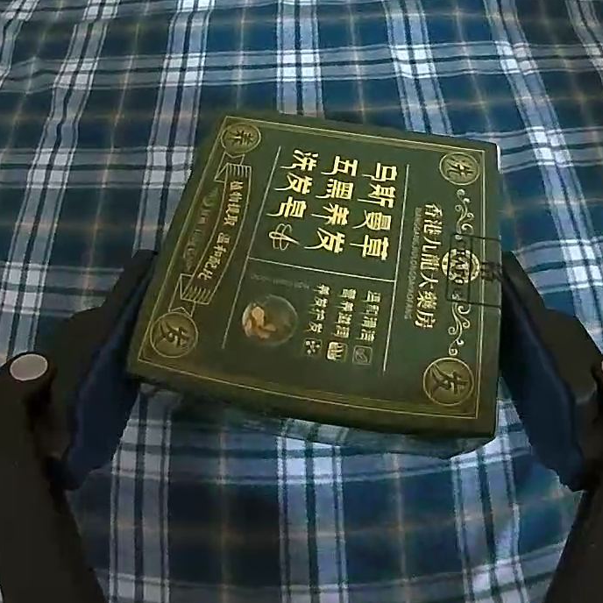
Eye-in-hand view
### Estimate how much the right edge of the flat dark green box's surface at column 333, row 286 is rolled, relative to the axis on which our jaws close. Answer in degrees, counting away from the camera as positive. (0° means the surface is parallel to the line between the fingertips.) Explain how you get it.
Normal (right, down, forward): x=-0.01, y=-0.39, z=-0.92
Line between the fingertips: x=1.00, y=0.01, z=-0.03
Result: 0

